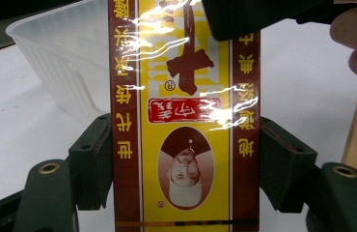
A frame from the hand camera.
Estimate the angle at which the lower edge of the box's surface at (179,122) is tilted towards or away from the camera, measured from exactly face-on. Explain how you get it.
Normal (right, down, forward): [0.08, 0.03, -1.00]
Result: 3° away from the camera
